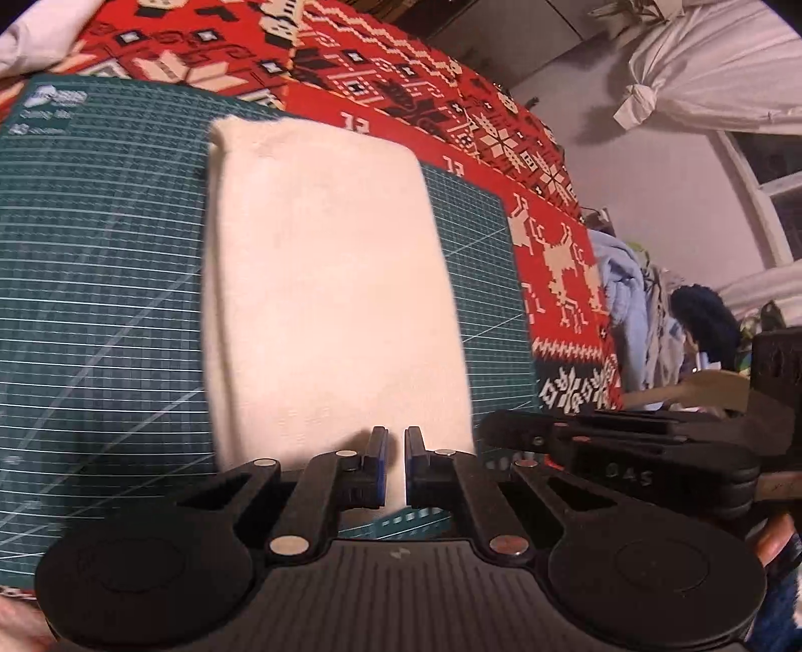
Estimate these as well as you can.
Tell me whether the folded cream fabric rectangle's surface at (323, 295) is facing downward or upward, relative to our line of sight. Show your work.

Normal (right, down, forward): [0.62, -0.21, -0.76]
Result: Upward

